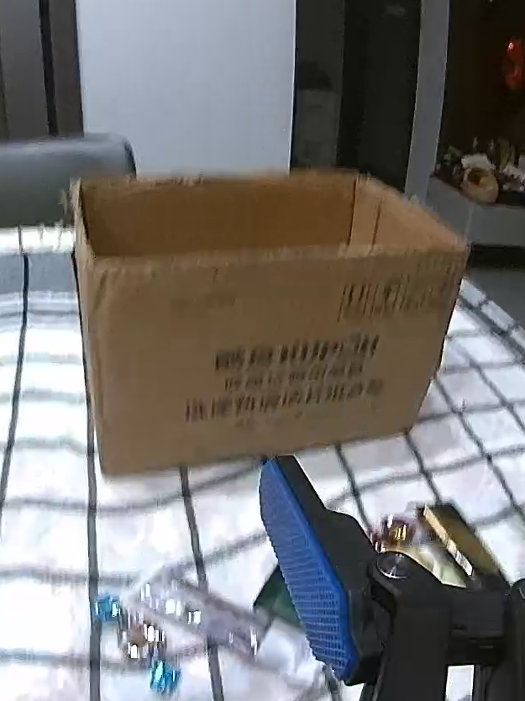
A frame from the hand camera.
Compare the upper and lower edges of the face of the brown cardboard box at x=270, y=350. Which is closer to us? Upper
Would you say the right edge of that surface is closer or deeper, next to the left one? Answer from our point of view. Deeper
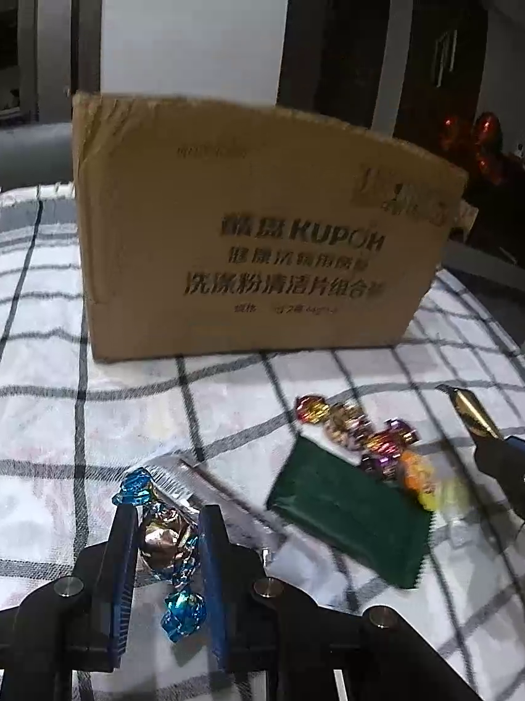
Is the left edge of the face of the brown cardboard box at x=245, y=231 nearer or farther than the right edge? Nearer
